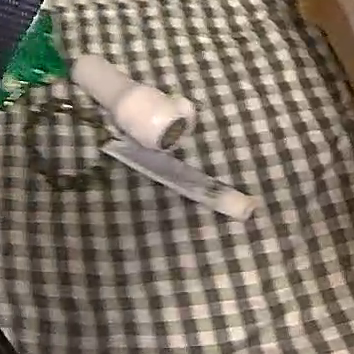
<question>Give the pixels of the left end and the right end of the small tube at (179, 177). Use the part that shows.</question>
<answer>(107, 139) and (254, 211)</answer>
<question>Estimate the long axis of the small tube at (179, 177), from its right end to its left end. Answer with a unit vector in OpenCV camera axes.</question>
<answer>[-0.81, -0.42, 0.41]</answer>
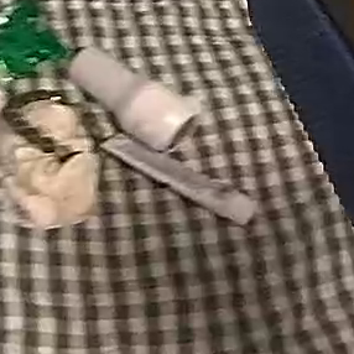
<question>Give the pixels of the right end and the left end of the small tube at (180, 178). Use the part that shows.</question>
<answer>(254, 216) and (106, 138)</answer>
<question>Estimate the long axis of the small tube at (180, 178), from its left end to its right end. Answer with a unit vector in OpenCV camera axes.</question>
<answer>[0.84, 0.50, -0.20]</answer>
